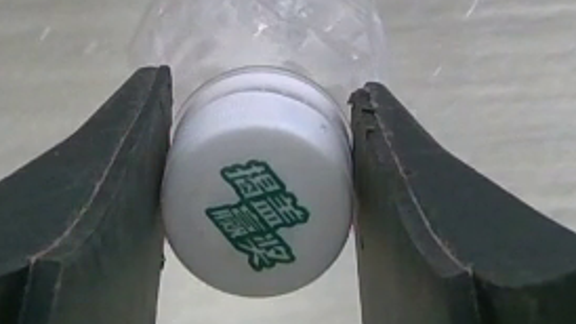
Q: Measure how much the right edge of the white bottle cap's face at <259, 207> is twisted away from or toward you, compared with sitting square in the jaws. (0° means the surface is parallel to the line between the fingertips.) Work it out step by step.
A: Normal (right, down, forward): [0.02, 0.45, -0.89]
Line between the fingertips: [1.00, 0.01, 0.02]
Result: 1° away from me
